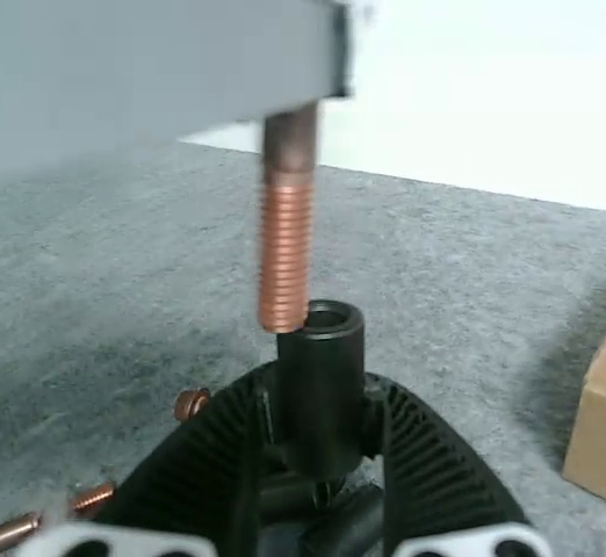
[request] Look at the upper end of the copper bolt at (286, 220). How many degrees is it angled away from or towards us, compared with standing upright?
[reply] 8° away from us
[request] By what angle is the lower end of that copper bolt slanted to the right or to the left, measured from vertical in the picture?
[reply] 3° to the left
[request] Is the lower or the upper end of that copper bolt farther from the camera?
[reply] the lower end
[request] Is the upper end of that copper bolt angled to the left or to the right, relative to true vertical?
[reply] to the right
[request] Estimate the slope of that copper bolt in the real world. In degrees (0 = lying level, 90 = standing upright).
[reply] 77°
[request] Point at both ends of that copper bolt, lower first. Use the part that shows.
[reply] (280, 332) and (293, 101)
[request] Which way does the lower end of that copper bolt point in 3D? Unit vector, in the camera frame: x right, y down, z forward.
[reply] (-0.07, 0.91, 0.40)
